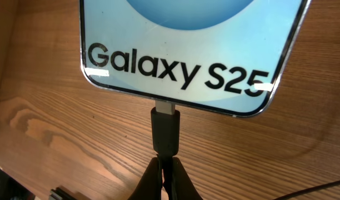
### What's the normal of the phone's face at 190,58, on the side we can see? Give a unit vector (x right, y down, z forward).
[-0.22, 0.29, -0.93]

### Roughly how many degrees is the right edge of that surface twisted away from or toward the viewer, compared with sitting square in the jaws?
13° toward

